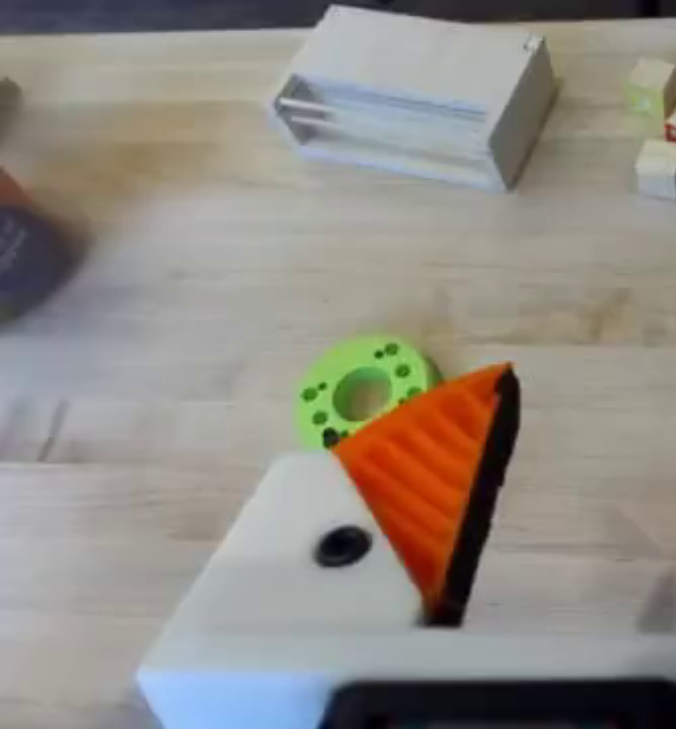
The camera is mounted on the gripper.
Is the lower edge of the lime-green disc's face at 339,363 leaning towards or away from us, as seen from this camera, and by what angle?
Towards by 28°
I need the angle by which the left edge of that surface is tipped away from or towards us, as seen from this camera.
Away by 28°
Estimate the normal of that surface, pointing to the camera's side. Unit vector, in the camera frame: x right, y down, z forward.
x=-0.42, y=-0.43, z=-0.80
